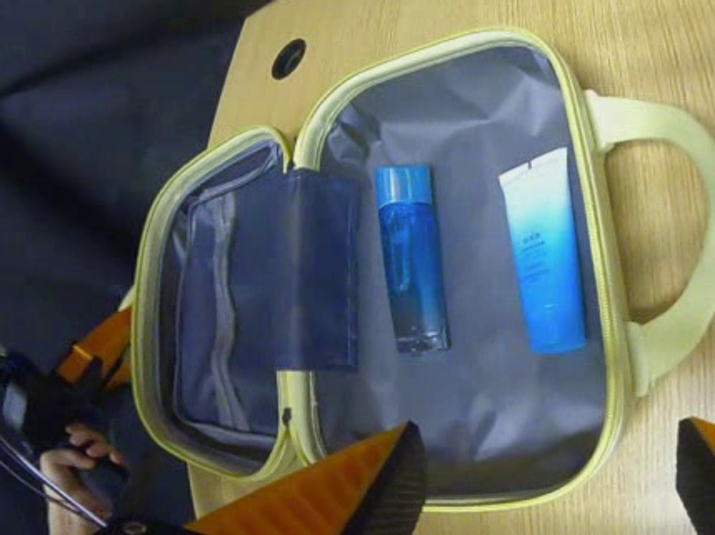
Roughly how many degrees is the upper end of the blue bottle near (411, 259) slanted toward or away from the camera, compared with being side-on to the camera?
Away by 14 degrees.
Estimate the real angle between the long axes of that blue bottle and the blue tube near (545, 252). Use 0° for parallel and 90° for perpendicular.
9 degrees.
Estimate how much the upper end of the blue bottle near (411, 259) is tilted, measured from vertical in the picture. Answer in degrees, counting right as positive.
-7
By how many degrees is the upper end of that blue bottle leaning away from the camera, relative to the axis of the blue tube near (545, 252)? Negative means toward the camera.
-8
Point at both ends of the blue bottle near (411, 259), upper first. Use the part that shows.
(401, 165) and (424, 352)
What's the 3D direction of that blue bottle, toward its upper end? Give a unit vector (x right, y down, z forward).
(-0.07, -0.97, 0.22)
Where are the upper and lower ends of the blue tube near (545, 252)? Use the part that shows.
(529, 151) and (560, 353)
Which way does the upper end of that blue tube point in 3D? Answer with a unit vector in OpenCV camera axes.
(0.01, -0.94, 0.35)
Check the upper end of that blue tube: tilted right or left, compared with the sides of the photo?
Left.
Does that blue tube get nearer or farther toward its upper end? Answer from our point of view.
Farther.
